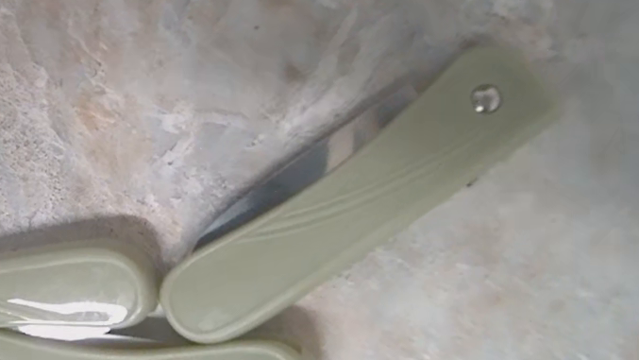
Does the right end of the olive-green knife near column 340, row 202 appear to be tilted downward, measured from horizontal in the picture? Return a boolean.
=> false
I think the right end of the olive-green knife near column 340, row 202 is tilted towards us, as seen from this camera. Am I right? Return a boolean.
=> true
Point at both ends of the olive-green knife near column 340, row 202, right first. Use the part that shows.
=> column 531, row 69 and column 170, row 321
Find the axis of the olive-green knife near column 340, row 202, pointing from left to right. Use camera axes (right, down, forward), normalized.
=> (0.81, -0.56, -0.18)
